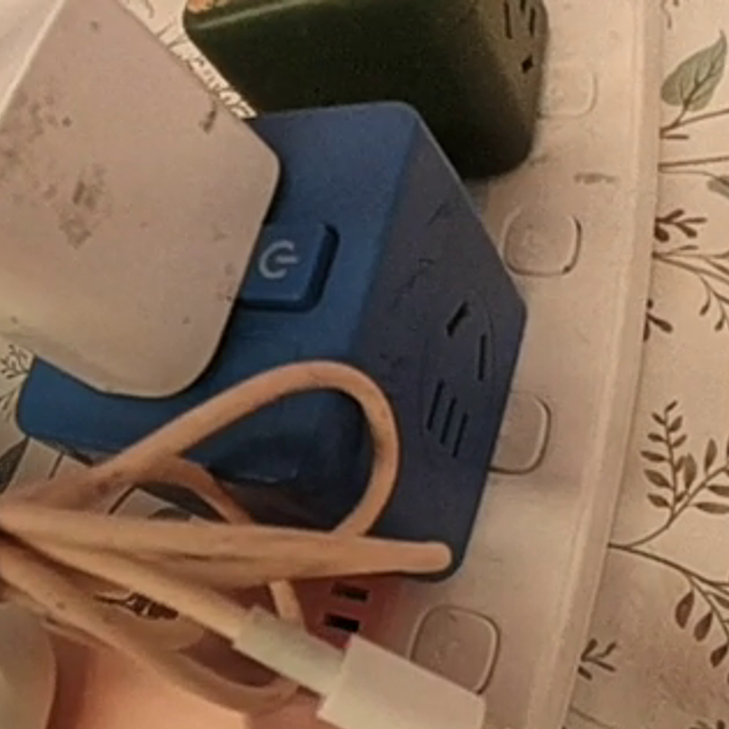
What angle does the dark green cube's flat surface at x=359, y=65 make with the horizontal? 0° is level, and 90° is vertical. 89 deg
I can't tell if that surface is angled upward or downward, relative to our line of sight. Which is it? downward
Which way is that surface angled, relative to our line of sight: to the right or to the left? to the left
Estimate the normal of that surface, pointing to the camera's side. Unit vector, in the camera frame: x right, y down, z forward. [-0.20, 0.90, -0.38]
